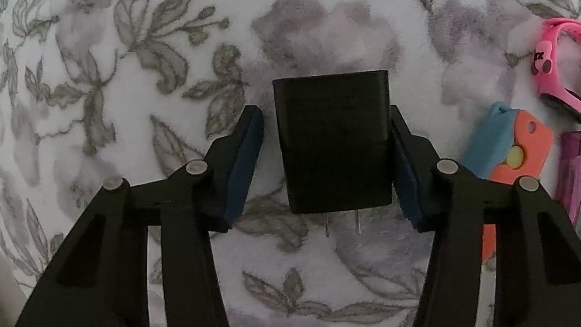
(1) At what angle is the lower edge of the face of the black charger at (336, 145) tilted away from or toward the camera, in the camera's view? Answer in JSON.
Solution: {"direction": "away", "degrees": 18}
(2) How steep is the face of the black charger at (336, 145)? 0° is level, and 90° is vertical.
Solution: 14°
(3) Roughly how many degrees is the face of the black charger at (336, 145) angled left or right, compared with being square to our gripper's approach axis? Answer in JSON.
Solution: {"direction": "left", "degrees": 3}
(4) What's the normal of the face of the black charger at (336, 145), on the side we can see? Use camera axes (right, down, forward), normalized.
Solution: x=-0.13, y=0.37, z=-0.92
